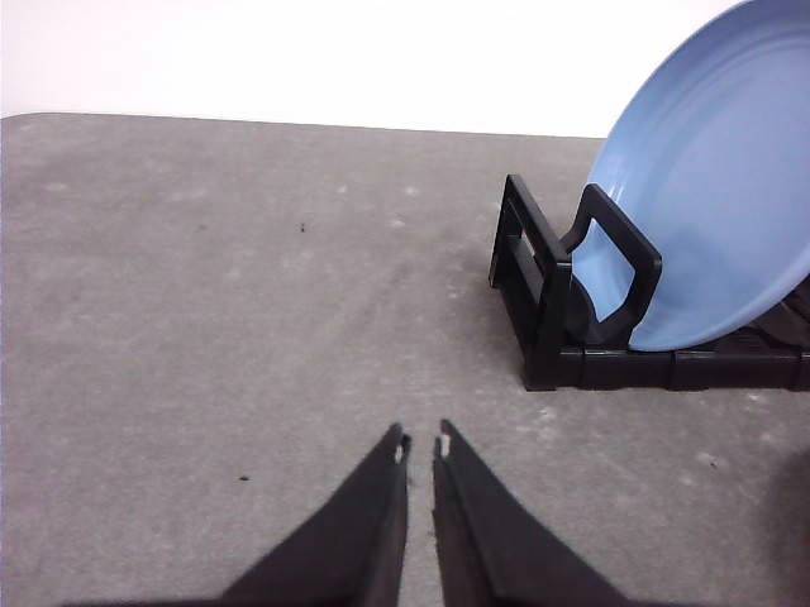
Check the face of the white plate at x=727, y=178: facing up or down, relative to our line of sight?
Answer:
Up.
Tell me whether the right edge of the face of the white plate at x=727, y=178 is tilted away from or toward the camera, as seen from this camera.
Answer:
Toward the camera.
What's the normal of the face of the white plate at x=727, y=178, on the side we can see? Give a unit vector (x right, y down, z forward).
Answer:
[-0.93, -0.28, -0.23]
